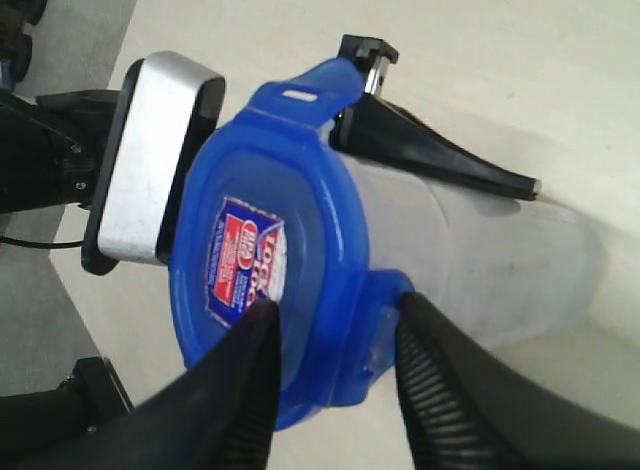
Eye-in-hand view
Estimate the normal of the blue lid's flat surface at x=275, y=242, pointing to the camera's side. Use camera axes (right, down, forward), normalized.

x=-0.67, y=-0.02, z=-0.75

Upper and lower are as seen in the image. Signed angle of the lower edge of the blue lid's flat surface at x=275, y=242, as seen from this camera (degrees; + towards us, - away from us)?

1

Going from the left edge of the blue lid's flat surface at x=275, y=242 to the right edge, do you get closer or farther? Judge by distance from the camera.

Closer

